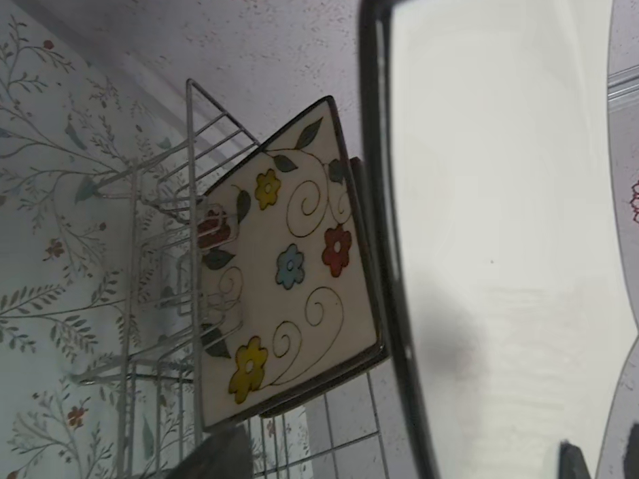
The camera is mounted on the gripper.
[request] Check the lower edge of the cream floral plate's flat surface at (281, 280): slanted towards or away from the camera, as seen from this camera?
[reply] towards
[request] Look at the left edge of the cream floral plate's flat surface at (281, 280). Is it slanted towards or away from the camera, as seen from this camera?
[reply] away
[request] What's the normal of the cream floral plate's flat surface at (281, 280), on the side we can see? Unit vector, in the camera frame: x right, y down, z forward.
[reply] x=-0.71, y=-0.18, z=-0.68
